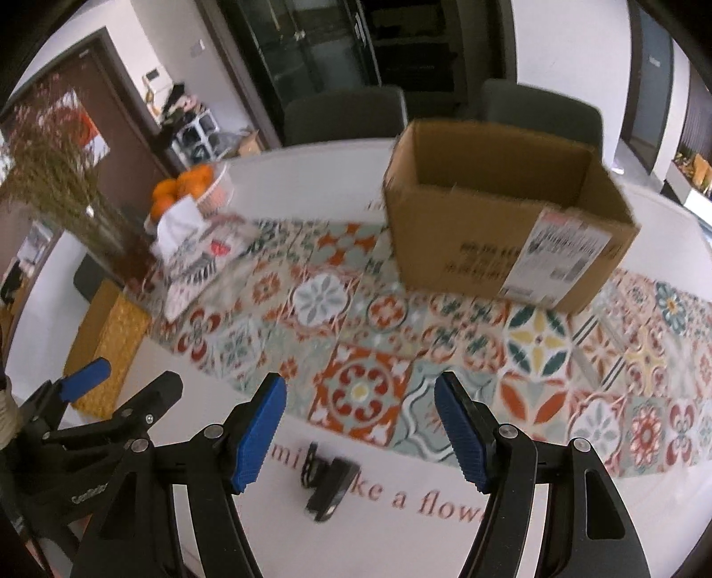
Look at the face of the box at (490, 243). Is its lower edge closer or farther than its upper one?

Farther.

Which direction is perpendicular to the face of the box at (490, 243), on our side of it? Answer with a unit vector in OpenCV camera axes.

[-0.31, 0.83, -0.46]

